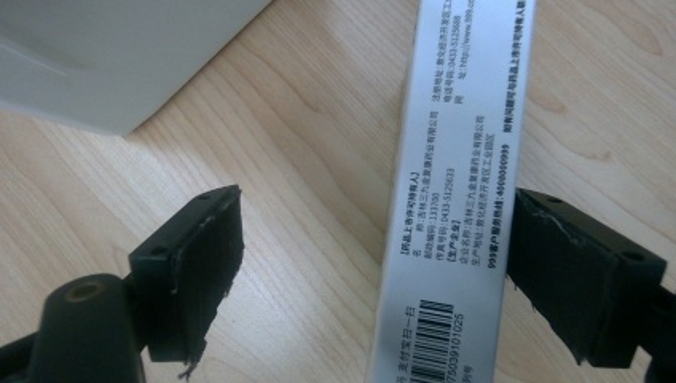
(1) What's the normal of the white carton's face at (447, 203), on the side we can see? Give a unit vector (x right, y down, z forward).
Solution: (-0.14, -0.08, -0.99)
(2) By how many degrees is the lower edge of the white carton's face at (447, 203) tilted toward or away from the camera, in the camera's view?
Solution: Toward the camera by 3°
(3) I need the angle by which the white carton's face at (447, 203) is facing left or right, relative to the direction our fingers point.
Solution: Left by 9°
